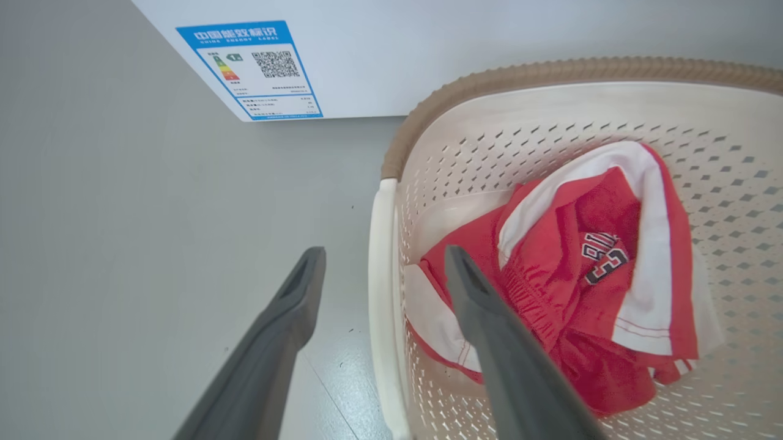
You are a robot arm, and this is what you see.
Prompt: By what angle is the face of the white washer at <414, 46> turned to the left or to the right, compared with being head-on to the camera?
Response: 3° right.

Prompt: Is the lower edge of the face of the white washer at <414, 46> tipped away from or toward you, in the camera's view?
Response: Away.

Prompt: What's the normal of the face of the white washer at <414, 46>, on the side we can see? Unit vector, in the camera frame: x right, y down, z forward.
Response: (0.00, 0.98, -0.17)

